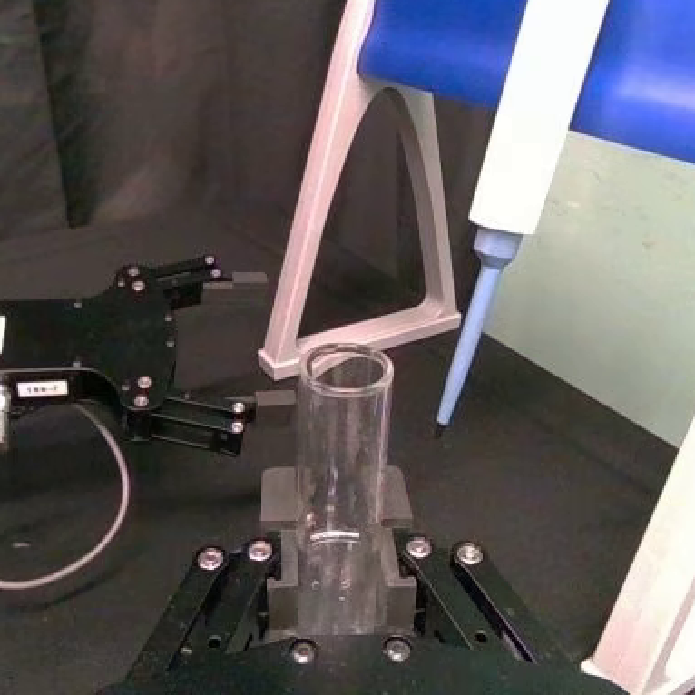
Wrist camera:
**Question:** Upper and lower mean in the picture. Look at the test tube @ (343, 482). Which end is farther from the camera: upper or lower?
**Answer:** lower

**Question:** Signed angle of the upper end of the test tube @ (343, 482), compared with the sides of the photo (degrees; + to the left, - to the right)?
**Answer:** -2

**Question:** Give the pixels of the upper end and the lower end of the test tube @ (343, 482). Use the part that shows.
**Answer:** (347, 343) and (338, 636)

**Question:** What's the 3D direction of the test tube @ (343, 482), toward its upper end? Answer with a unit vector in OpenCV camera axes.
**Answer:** (0.03, -0.95, -0.32)

